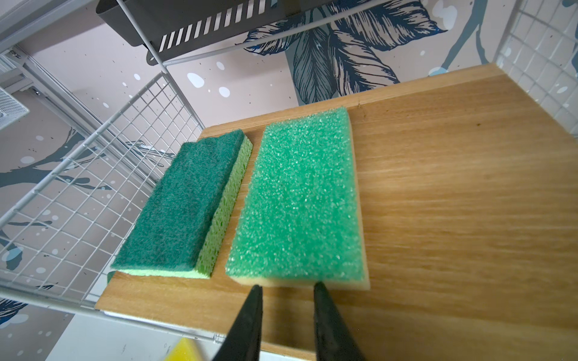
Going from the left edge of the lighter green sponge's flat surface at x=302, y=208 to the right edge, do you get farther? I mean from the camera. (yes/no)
no
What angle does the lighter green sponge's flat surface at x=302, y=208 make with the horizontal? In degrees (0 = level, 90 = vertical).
2 deg
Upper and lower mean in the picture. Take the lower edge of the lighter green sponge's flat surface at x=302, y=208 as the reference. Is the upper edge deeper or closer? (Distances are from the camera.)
deeper
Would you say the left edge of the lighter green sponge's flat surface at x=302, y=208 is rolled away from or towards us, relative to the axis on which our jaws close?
away
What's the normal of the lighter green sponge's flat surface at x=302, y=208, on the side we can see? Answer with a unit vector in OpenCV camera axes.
x=-0.31, y=-0.60, z=-0.74
